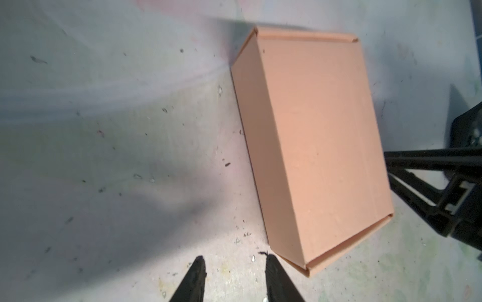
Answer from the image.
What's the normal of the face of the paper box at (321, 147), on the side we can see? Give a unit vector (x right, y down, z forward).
x=0.40, y=-0.12, z=-0.91

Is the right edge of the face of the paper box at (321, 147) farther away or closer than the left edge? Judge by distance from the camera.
Farther away

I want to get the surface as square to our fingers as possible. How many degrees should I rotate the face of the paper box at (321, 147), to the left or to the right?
Turn it to the left by 24 deg

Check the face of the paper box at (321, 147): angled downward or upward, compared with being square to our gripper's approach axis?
Upward

